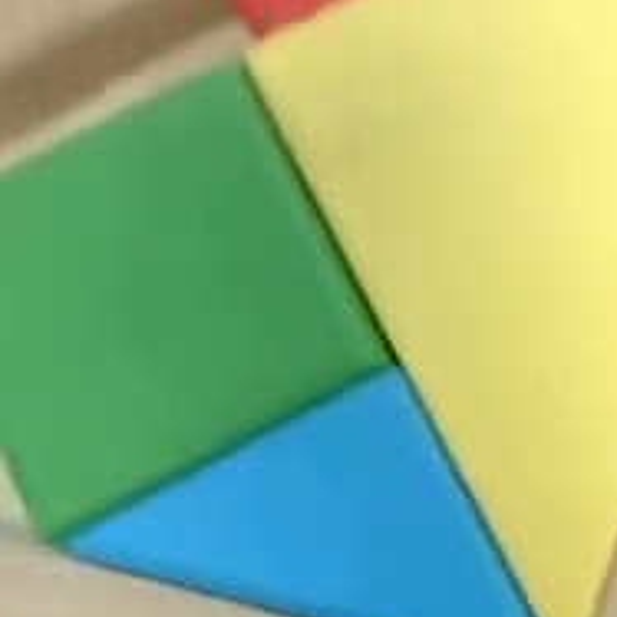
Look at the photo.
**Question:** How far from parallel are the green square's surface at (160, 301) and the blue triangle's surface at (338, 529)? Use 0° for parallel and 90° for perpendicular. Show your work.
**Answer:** Normal (right, down, forward): [-0.41, -0.40, -0.82]
Other normal: [-0.42, -0.41, -0.81]
Result: 1°.

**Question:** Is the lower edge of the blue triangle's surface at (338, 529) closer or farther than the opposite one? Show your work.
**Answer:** Normal (right, down, forward): [-0.42, -0.41, -0.81]
Result: Closer.

